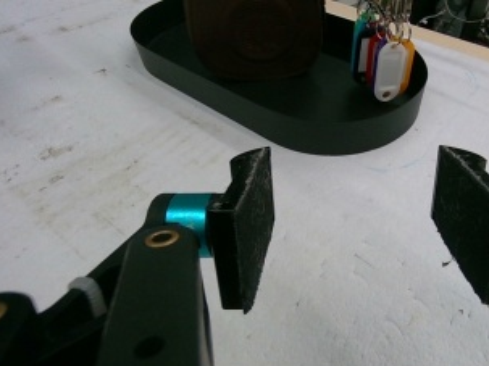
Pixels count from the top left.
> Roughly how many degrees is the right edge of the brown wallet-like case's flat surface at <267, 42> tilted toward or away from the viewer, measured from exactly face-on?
7° away from the viewer.
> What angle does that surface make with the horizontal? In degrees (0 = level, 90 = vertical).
89°.
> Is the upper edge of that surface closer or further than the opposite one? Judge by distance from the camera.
Closer.
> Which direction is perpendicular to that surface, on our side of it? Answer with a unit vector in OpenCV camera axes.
[0.08, 0.70, -0.71]
